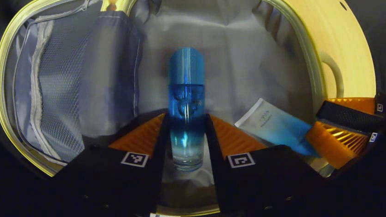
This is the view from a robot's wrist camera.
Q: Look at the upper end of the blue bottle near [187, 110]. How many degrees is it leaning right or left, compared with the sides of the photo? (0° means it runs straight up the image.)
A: Left by 1°
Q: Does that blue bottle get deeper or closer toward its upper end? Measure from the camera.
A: Closer
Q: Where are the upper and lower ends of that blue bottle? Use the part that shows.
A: [186, 47] and [187, 171]
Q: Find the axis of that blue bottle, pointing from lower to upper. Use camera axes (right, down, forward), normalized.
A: [-0.01, -0.99, -0.12]
